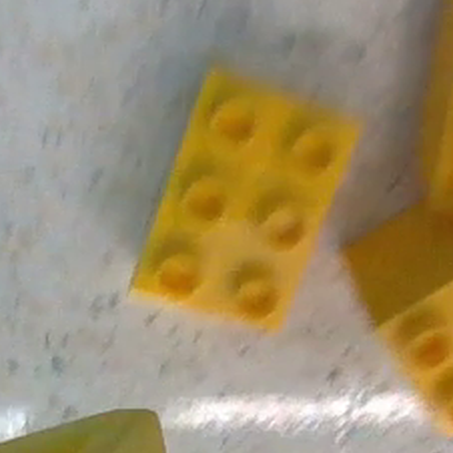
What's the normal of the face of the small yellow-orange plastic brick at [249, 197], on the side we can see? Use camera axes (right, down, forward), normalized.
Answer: (0.06, 0.31, -0.95)
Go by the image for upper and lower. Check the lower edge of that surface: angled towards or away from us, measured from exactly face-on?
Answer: away
